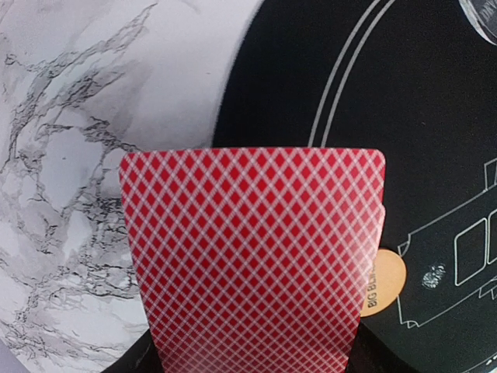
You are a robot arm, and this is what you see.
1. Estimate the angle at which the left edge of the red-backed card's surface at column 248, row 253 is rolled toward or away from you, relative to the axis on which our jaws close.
toward by 3 degrees
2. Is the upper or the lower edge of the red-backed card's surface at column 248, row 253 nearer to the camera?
upper
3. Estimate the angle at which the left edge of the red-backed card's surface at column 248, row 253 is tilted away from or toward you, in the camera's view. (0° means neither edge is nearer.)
toward by 1 degree
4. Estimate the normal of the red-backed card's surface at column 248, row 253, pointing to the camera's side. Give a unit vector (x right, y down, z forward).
x=0.02, y=0.23, z=-0.97
